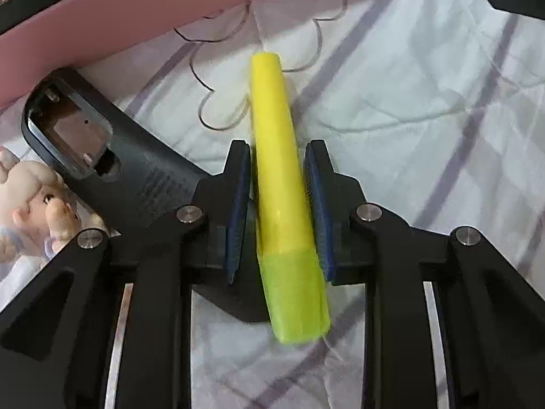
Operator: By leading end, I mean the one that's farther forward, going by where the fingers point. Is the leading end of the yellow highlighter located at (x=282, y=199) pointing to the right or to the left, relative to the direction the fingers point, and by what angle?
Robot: To the left by 7 deg.
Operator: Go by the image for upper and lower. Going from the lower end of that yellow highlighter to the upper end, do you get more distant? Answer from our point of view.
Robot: Yes.
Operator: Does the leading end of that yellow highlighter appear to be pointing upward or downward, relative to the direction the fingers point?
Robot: Upward.
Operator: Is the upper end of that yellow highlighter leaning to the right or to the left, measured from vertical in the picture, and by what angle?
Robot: To the left by 7 deg.
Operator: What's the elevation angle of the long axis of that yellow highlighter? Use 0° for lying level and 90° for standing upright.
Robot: 17 deg.
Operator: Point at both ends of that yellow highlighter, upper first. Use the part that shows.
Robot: (x=263, y=52) and (x=301, y=342)
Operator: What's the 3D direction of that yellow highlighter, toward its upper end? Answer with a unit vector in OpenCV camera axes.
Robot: [-0.10, -0.95, 0.30]
